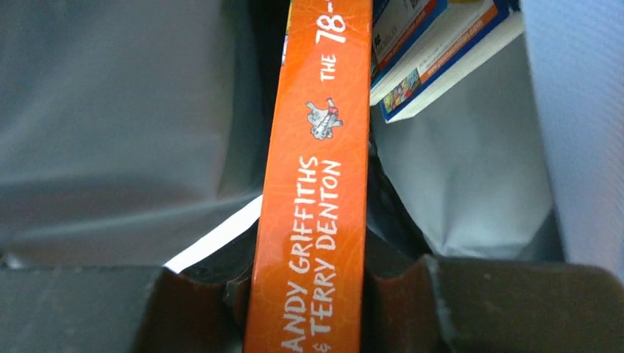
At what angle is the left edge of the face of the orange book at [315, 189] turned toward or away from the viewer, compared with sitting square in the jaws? 3 deg toward the viewer
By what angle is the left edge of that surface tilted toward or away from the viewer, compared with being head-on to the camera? 3 deg toward the viewer
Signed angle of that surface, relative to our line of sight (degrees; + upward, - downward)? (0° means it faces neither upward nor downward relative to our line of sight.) 13
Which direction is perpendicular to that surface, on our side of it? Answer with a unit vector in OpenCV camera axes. x=0.05, y=-0.26, z=-0.96
